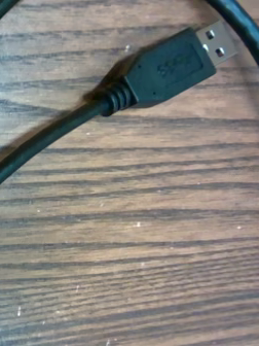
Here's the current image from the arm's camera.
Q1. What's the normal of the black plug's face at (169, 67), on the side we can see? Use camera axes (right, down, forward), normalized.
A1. x=0.64, y=0.01, z=-0.77

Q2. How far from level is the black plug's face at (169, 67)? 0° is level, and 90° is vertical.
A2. 3°.

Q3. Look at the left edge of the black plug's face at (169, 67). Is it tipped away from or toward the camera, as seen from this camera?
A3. Toward the camera.

